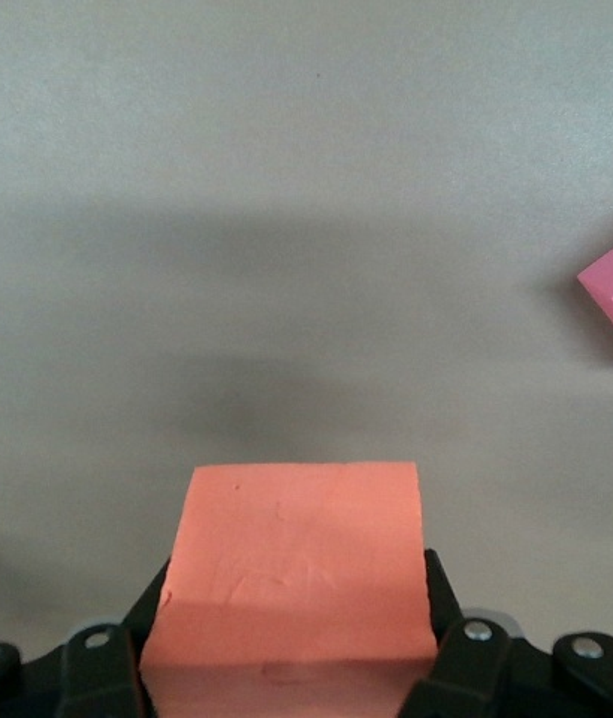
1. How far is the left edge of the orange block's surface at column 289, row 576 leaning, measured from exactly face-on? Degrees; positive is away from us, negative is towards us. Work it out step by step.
Normal (right, down, forward): (-0.03, -0.86, -0.52)
Result: 4
